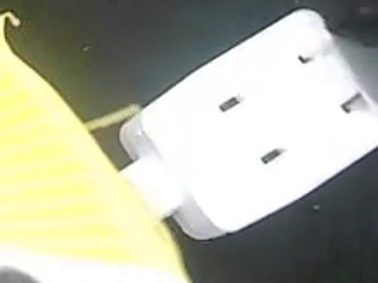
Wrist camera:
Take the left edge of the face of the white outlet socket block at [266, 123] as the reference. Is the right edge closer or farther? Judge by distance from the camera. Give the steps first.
Normal (right, down, forward): (0.35, -0.02, -0.94)
Result: Farther
